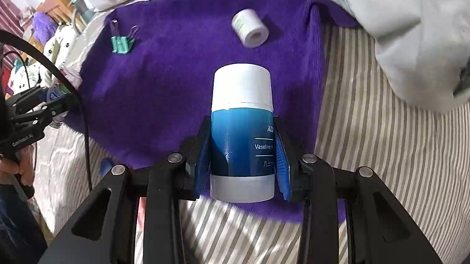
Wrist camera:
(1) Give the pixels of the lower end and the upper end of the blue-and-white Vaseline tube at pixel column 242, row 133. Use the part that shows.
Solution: column 244, row 202 and column 240, row 63
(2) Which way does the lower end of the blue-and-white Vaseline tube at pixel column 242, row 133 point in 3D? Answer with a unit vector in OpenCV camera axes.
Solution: x=0.02, y=1.00, z=-0.07
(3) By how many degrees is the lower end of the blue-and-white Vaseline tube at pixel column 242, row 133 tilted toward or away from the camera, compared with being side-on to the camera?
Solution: 4 degrees toward.
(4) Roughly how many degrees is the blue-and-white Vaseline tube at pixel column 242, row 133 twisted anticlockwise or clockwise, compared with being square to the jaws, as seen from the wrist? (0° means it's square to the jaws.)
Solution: 2 degrees anticlockwise.
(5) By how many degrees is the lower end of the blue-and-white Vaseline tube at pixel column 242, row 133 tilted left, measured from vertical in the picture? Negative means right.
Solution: -2
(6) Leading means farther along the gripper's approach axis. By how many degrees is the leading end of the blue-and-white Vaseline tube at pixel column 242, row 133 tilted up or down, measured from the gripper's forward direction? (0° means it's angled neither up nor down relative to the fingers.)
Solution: 54 degrees up.
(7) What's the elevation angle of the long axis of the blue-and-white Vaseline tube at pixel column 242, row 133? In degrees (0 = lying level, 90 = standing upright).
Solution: 7 degrees.
